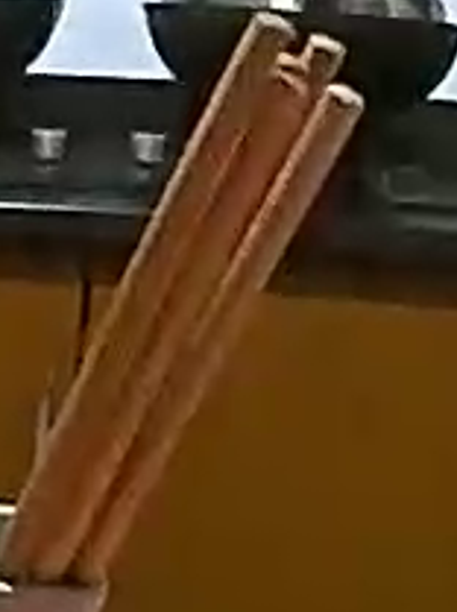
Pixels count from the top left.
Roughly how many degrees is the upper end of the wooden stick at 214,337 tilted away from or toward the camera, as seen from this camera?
26 degrees toward the camera
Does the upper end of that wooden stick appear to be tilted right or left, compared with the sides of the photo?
right
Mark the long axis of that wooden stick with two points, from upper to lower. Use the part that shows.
350,86 and 78,589
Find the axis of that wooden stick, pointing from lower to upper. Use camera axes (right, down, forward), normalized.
(0.43, -0.80, -0.41)
